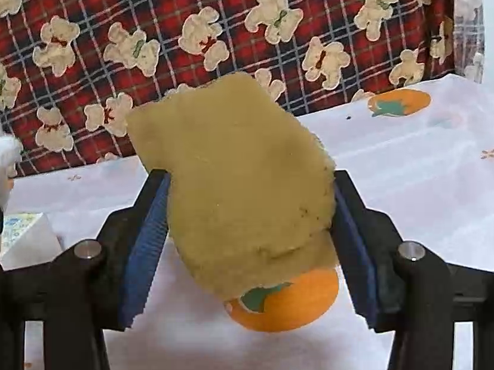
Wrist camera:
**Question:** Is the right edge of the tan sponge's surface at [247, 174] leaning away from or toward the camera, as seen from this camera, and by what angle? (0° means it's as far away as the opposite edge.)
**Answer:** 7° toward

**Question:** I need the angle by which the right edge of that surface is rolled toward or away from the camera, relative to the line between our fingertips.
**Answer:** 6° toward

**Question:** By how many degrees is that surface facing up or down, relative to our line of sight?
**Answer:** 39° up

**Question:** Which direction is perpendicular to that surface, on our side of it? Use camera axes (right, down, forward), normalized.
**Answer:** (-0.10, -0.61, -0.79)

